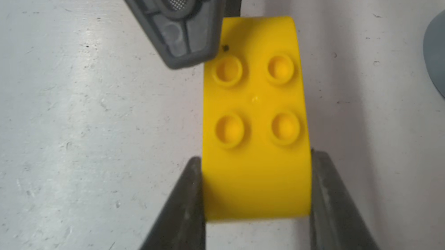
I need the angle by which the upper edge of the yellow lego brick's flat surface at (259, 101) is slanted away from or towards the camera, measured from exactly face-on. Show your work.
Normal (right, down, forward): x=0.00, y=-0.05, z=-1.00
Result: 7° away.
